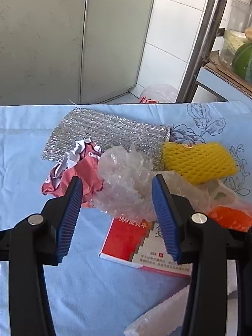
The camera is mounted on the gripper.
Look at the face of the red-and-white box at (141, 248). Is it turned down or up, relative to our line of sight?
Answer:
up
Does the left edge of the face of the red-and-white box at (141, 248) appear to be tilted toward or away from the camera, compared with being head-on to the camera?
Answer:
toward
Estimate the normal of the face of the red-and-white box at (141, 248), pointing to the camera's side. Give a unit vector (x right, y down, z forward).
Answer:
x=0.16, y=-0.55, z=-0.82
